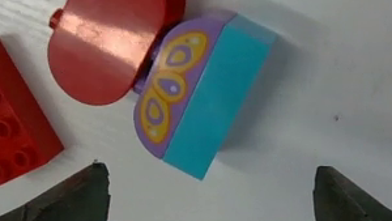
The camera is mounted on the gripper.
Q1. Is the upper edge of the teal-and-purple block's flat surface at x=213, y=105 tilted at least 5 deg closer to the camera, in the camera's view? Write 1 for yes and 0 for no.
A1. 1

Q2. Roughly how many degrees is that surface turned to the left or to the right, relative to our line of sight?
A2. 9 deg left

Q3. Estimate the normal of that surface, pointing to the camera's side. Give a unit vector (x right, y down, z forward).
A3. (-0.18, 0.32, -0.93)

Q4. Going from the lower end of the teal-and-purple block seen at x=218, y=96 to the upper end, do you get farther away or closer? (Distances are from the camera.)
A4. closer

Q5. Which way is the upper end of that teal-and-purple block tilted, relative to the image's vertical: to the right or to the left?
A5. right

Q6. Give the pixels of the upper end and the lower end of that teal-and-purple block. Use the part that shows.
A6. x=254, y=23 and x=181, y=170

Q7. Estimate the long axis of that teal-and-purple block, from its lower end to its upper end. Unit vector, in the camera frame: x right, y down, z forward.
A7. (0.41, -0.84, -0.36)

